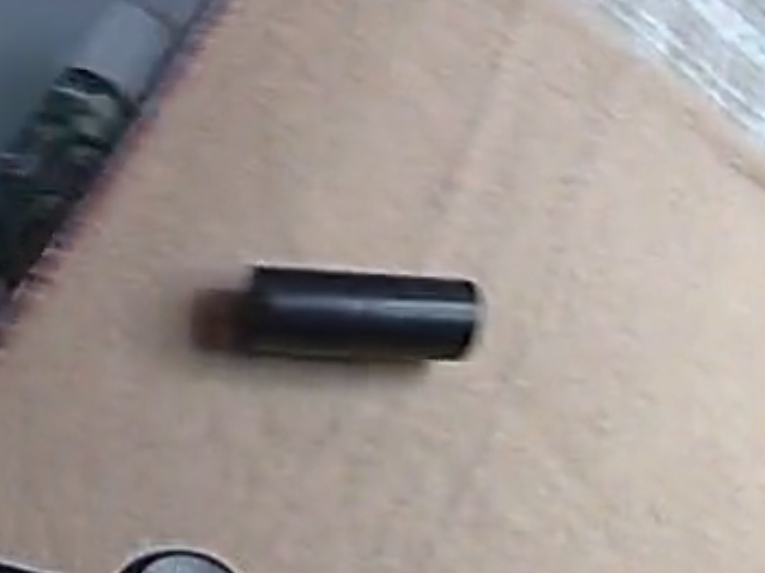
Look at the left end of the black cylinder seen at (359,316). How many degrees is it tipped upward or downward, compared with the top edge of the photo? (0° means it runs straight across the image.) 4° up
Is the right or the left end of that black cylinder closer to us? left
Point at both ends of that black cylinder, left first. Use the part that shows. (239,307) and (478,323)
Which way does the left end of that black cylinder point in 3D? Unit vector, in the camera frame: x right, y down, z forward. (-0.90, -0.10, -0.42)
